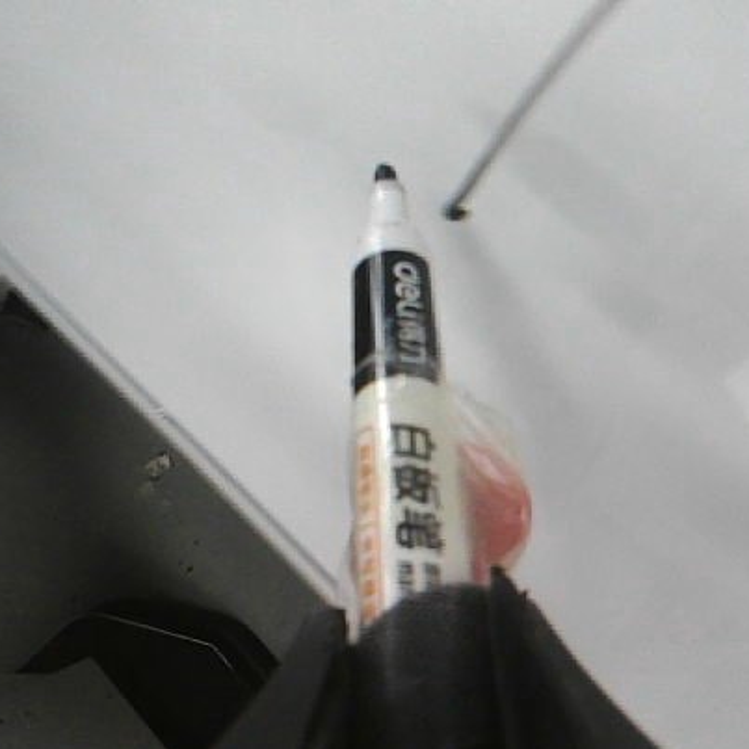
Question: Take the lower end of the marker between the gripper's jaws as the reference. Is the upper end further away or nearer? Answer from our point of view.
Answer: Further away.

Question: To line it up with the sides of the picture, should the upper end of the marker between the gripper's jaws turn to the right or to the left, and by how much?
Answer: Turn it 4 degrees to the right.

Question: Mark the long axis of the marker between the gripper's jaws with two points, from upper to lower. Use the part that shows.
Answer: column 384, row 164 and column 414, row 622

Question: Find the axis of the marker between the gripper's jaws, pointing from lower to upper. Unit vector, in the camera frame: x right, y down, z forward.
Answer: (-0.03, -0.72, 0.69)

